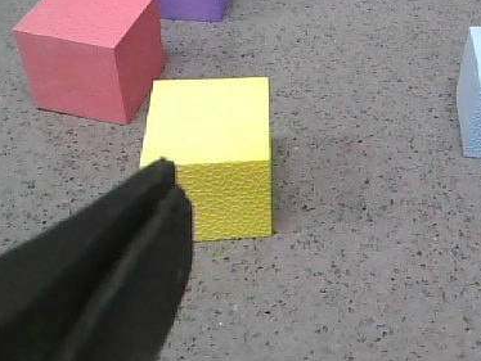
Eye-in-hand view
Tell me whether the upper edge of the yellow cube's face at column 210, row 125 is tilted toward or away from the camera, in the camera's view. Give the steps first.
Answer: Normal (right, down, forward): [-0.06, -0.65, -0.76]
Result: away
